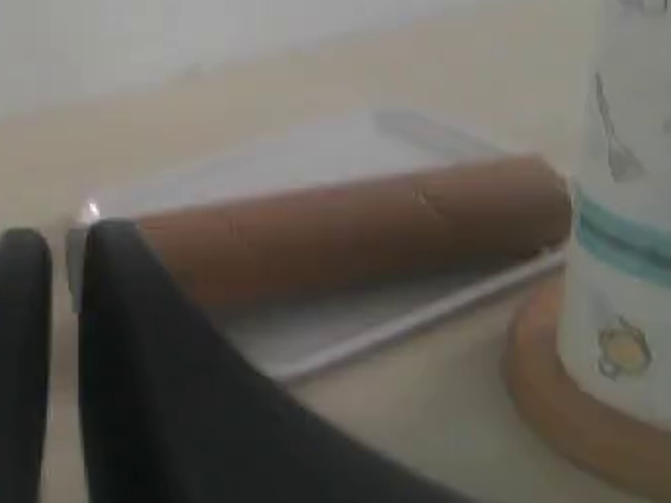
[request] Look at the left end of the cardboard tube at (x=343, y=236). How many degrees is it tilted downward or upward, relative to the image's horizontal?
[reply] 9° downward
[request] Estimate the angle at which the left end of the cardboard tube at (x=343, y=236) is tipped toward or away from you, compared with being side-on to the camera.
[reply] 25° toward me
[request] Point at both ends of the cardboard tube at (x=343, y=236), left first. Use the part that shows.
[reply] (x=143, y=268) and (x=569, y=199)
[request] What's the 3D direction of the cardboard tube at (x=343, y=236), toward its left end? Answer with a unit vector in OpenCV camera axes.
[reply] [-0.90, 0.18, -0.39]
